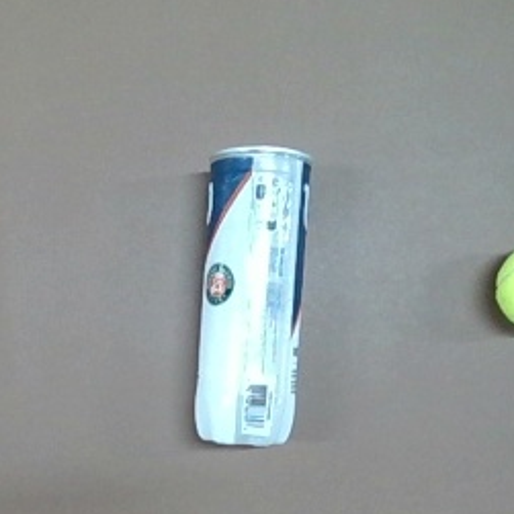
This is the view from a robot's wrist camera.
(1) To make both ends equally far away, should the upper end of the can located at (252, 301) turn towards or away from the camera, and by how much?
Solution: turn it towards the camera by 4 degrees
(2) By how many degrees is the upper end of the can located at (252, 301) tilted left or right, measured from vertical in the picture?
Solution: right by 2 degrees
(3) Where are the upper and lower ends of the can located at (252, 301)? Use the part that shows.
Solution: (259, 146) and (246, 445)
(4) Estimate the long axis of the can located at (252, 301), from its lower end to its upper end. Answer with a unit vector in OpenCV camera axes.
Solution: [0.03, -0.99, 0.11]
